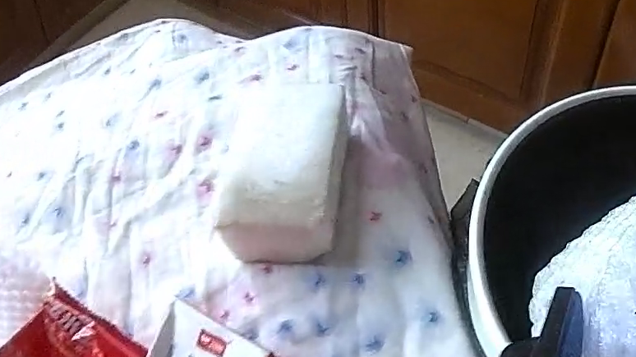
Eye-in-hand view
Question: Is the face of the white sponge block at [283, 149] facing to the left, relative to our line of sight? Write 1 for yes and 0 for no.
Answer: 1

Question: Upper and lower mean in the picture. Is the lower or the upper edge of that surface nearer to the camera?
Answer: The lower edge

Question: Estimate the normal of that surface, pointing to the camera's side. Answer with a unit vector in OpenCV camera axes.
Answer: x=-0.16, y=-0.63, z=-0.76

